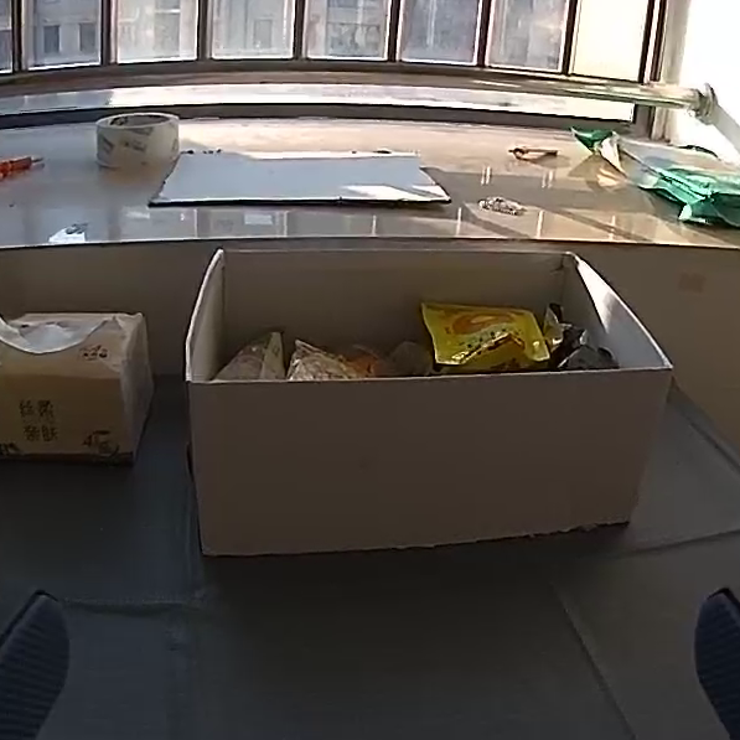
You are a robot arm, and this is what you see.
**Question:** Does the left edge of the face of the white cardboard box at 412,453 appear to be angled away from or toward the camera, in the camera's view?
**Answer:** toward

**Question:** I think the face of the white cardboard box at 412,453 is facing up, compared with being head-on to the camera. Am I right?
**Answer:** no

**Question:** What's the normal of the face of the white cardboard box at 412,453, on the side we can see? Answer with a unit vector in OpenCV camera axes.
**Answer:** x=0.18, y=0.47, z=-0.86

